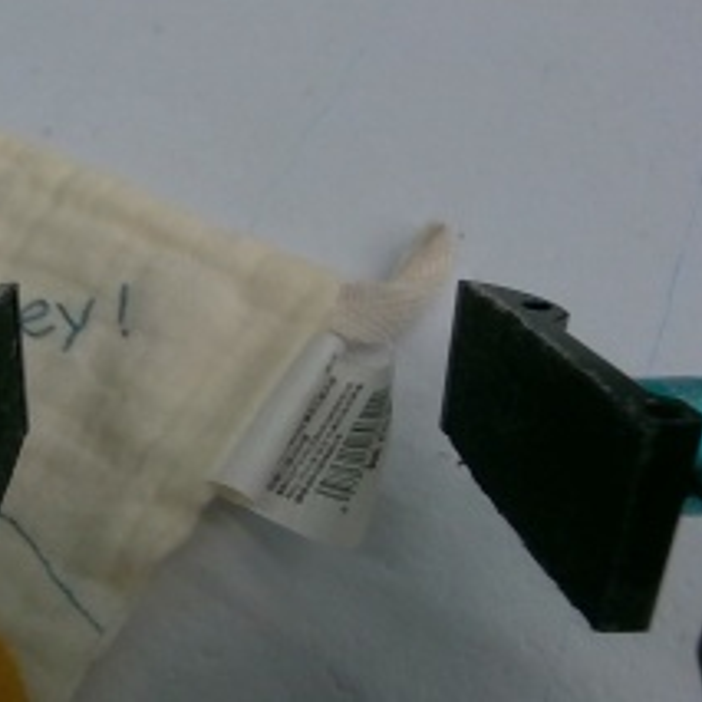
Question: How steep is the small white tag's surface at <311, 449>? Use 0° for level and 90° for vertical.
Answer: 15 degrees.

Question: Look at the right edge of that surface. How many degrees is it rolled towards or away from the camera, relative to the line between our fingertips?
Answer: 12 degrees towards the camera.

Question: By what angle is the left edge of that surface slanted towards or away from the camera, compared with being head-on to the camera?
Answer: 3 degrees away from the camera.

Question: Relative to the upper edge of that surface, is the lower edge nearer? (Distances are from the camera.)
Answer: Yes.

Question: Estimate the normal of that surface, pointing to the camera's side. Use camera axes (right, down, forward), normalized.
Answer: x=0.00, y=-0.60, z=-0.80

